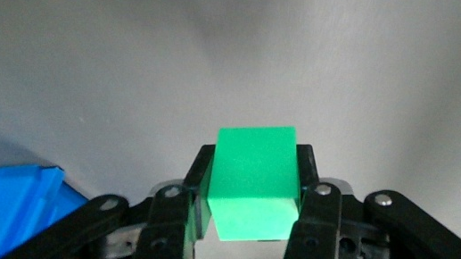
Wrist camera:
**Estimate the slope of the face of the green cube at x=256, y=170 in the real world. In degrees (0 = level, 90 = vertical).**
82 degrees

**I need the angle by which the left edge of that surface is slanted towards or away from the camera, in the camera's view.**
2 degrees away

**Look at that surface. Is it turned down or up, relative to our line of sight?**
Up

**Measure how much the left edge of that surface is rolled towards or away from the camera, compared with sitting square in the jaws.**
2 degrees towards

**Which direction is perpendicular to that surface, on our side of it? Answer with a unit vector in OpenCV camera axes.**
x=-0.08, y=-0.64, z=-0.76

